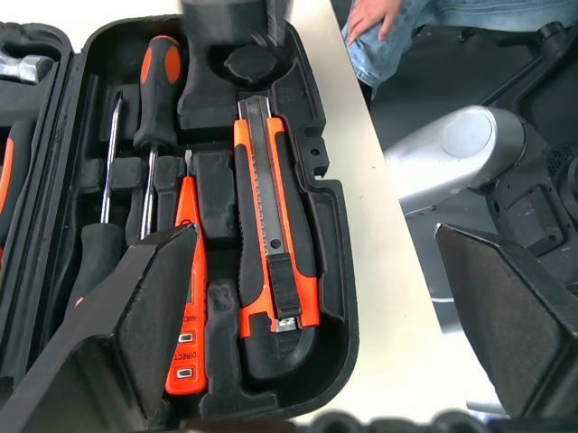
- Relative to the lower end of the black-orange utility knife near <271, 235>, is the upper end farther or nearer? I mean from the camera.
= farther
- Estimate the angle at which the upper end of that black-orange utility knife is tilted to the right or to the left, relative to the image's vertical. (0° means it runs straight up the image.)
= to the left by 5 deg
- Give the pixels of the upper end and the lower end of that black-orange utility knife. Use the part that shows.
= <258, 95> and <285, 378>
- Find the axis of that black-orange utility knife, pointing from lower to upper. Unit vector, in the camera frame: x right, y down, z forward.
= [-0.11, -0.89, 0.44]
